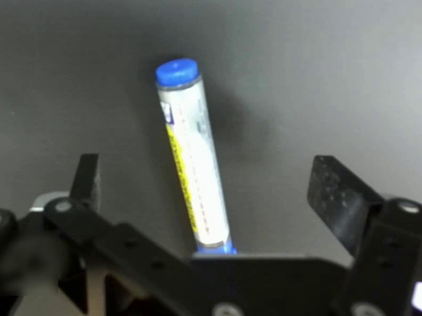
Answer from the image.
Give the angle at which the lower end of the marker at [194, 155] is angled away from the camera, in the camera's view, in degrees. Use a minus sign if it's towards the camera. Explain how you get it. Ends: lower [216, 256]; upper [174, 60]
Axis, upper to lower (right, down, forward): [0.15, 0.84, 0.52]
Result: 33
